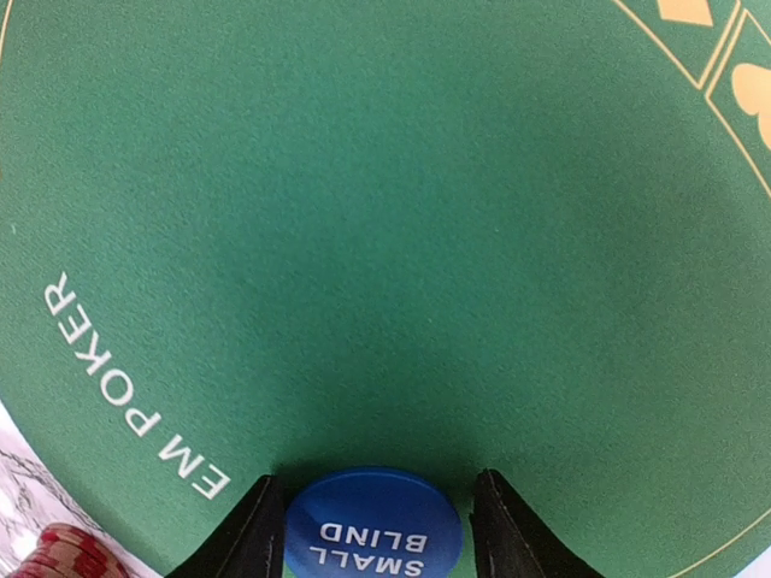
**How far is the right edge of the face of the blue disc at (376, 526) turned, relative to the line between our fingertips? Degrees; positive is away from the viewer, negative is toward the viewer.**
0

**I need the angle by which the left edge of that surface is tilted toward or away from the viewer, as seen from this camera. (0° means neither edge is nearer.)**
0 degrees.

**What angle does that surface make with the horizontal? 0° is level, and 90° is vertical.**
16 degrees.

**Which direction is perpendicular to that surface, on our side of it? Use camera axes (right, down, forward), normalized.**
(0.03, -0.15, -0.99)

